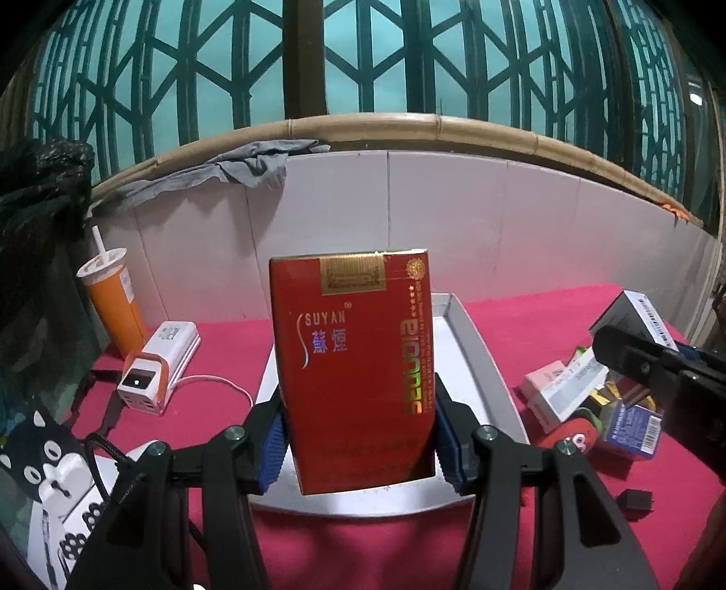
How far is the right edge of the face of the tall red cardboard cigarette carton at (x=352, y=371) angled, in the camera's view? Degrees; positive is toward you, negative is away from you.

-4

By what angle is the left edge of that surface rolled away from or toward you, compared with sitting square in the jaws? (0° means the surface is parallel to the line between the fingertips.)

Toward by 5 deg

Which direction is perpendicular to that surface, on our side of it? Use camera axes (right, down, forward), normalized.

x=0.11, y=-0.04, z=-0.99

